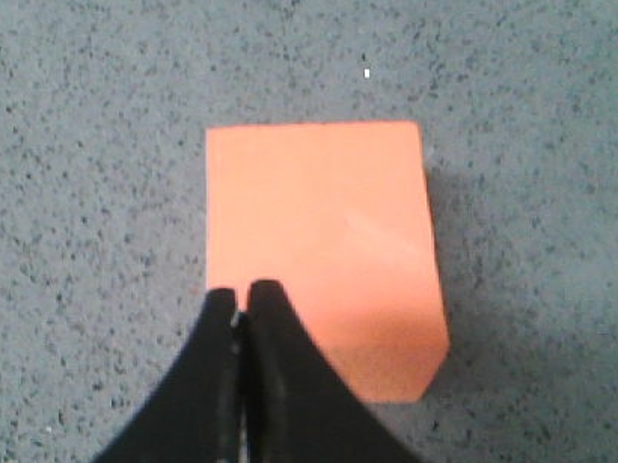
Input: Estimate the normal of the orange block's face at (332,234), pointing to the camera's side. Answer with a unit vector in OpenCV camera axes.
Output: (0.03, -0.40, -0.91)
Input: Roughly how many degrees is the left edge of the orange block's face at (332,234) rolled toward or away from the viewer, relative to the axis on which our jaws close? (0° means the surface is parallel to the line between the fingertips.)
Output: Away by 1°
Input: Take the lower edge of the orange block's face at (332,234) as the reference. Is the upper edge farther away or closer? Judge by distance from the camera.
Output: Farther away
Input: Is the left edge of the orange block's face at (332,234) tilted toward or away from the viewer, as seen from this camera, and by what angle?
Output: Toward by 4°
